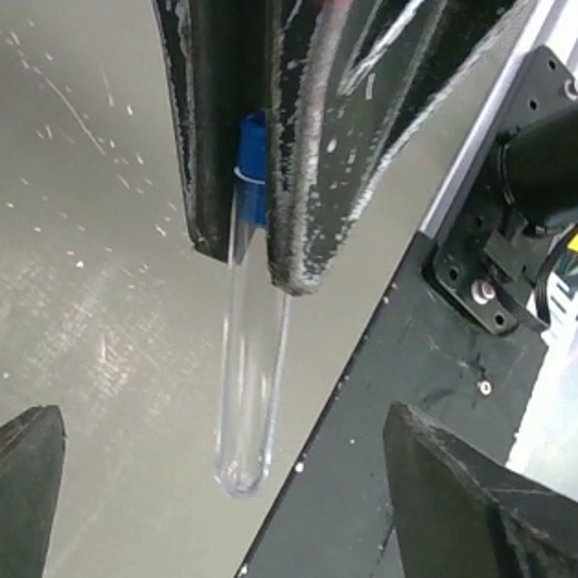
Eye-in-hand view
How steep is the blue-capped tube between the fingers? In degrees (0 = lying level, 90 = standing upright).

33°.

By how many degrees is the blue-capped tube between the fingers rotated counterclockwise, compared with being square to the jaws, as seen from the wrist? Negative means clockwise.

1

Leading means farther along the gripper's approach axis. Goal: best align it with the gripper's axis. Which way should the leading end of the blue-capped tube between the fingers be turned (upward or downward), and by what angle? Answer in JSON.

{"turn": "down", "degrees": 71}

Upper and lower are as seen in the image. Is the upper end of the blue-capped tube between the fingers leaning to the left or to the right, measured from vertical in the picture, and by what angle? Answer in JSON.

{"direction": "left", "degrees": 1}

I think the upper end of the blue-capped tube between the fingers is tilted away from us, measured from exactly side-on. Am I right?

No.

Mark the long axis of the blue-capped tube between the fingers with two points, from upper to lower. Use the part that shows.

(249, 113) and (252, 496)

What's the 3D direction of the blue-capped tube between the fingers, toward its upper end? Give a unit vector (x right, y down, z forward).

x=0.02, y=-0.89, z=-0.45

